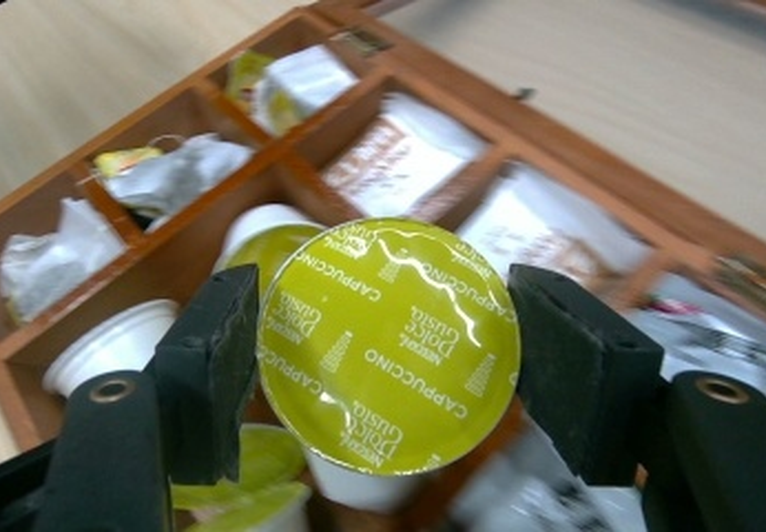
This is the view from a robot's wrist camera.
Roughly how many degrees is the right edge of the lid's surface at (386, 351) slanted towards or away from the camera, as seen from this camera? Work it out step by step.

Normal (right, down, forward): [0.00, -0.21, -0.98]
Result: away by 1°

